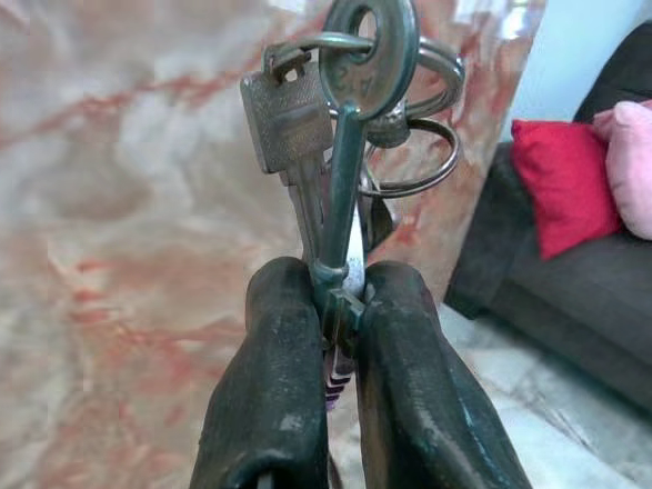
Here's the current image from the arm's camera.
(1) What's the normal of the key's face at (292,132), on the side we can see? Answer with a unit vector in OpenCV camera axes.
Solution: x=-0.06, y=0.15, z=-0.99
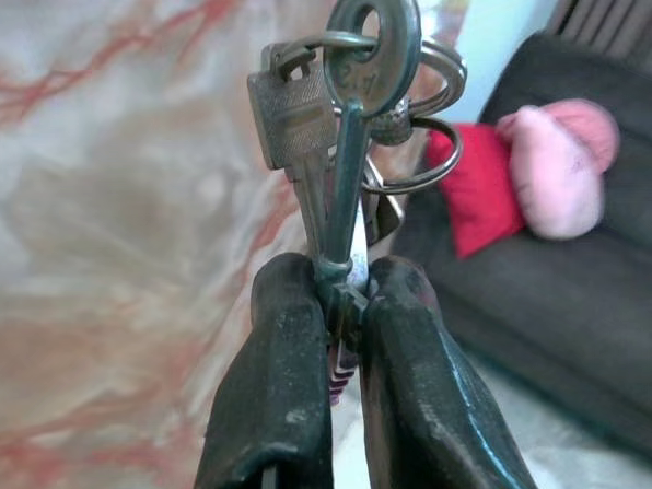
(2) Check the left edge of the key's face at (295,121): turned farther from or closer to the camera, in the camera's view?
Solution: farther
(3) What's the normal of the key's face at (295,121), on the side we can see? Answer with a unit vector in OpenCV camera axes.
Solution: x=-0.18, y=0.19, z=-0.97
